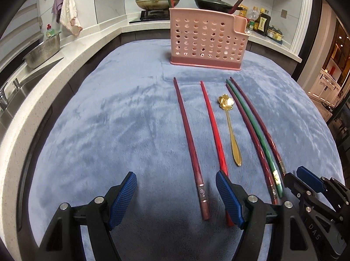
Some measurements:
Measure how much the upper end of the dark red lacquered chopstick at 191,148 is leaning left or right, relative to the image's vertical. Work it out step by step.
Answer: Ends: upper 174,77; lower 206,220
Result: left by 13°
